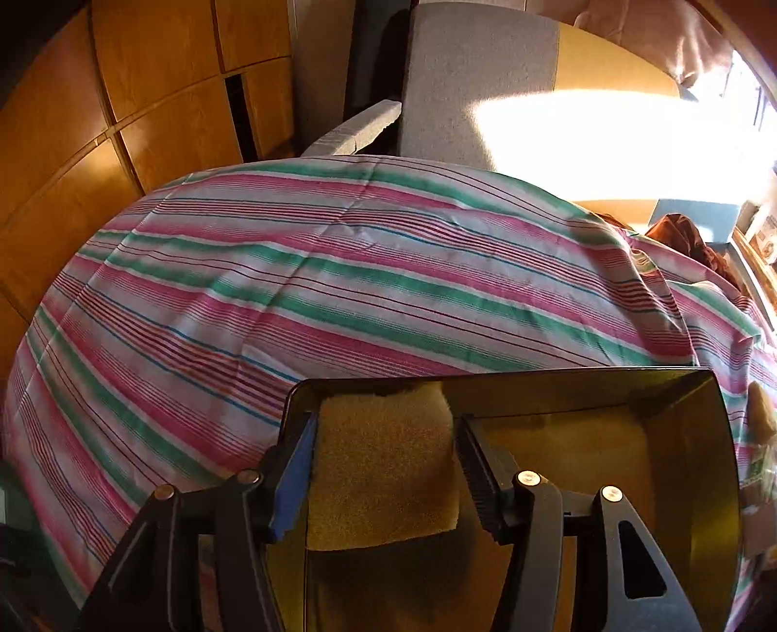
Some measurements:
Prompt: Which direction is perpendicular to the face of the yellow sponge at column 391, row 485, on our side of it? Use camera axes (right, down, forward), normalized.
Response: [-0.15, -0.27, -0.95]

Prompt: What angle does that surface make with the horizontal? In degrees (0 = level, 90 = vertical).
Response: 22 degrees

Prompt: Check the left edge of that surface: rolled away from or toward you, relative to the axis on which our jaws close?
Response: away from me

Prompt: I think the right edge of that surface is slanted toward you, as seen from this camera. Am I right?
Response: yes

